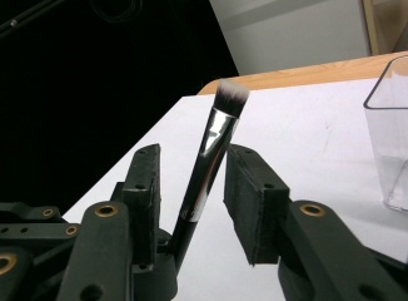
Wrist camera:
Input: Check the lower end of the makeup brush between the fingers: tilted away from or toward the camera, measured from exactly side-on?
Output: Away
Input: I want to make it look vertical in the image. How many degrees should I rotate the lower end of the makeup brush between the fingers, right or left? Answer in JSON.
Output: {"turn": "right", "degrees": 20}
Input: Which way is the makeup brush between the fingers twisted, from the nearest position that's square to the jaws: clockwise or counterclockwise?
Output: Clockwise
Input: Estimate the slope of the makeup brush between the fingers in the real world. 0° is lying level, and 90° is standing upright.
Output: 46°
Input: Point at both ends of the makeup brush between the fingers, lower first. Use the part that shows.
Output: [169, 268] and [237, 82]
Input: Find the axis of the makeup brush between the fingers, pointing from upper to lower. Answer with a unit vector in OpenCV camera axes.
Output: [-0.30, 0.86, 0.41]
